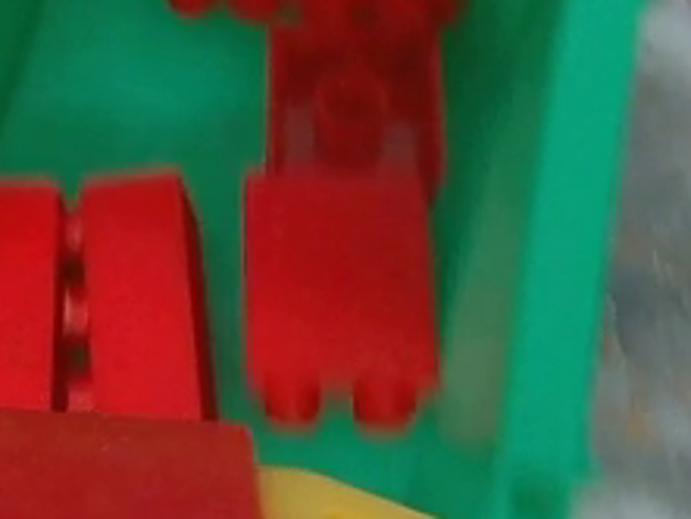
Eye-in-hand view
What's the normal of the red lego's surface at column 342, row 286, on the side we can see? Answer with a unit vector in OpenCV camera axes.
[0.02, -0.22, -0.98]
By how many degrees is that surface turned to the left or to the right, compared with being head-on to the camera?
1° right
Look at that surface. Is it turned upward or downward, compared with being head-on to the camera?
up
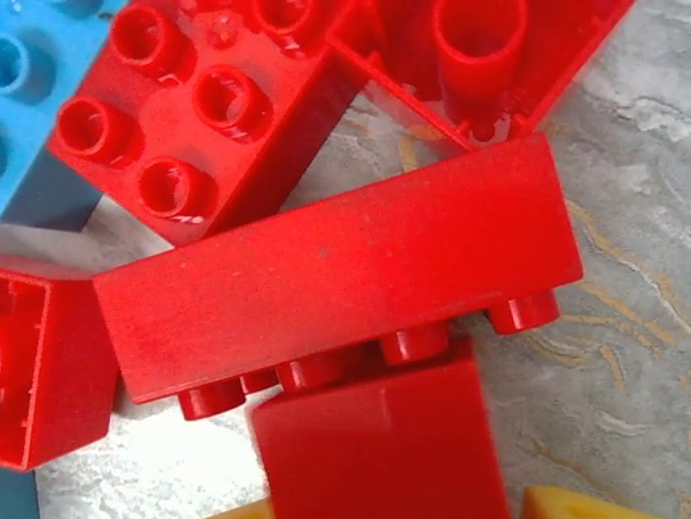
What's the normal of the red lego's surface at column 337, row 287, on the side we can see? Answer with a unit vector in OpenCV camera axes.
[-0.22, -0.03, -0.97]
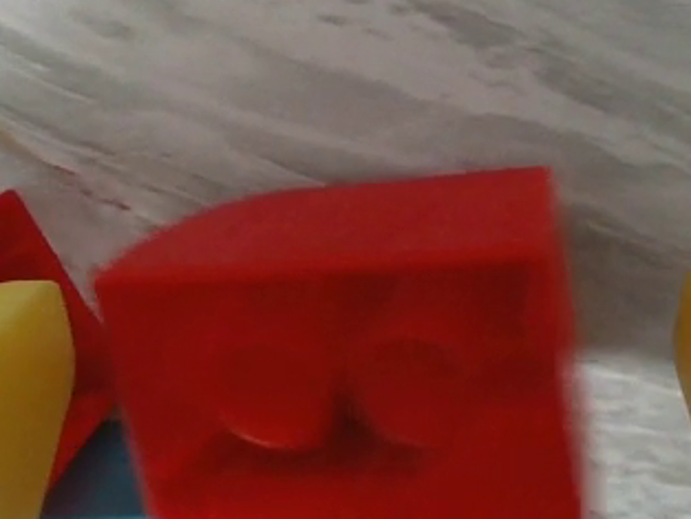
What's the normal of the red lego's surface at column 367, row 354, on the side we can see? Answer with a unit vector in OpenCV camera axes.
[-0.21, 0.47, -0.86]
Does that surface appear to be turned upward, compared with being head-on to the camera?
no
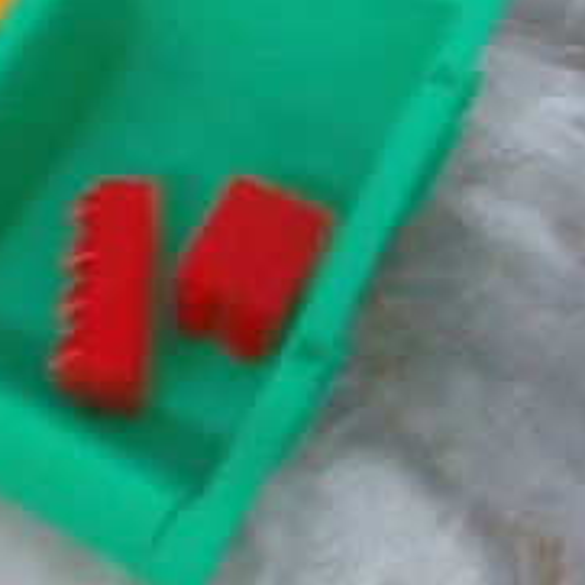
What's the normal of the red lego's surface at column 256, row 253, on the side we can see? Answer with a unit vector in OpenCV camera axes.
[0.11, -0.46, -0.88]
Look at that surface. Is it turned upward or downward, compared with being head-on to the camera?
up
